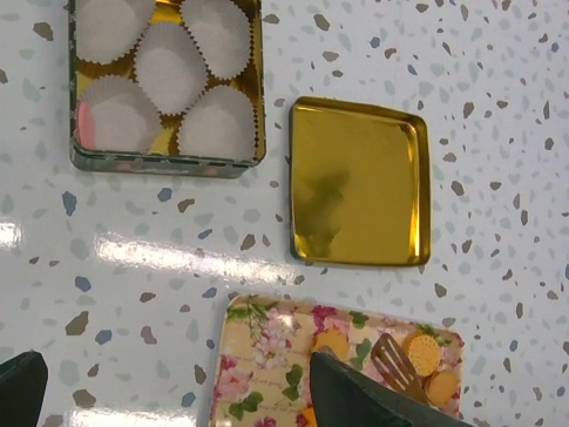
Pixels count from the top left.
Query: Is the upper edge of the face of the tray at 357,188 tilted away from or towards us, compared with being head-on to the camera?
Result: Away.
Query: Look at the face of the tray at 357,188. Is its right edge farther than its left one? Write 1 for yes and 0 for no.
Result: 1
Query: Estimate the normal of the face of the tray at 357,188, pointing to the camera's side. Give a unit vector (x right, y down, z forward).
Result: (0.47, -0.19, -0.86)
